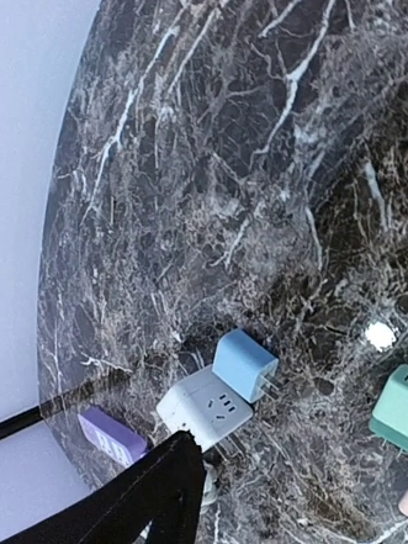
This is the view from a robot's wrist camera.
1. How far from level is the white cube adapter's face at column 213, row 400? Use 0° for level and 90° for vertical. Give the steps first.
Normal (right, down, forward): [0.40, -0.55, -0.74]
Up: [-0.74, 0.23, -0.63]
Result: 88°
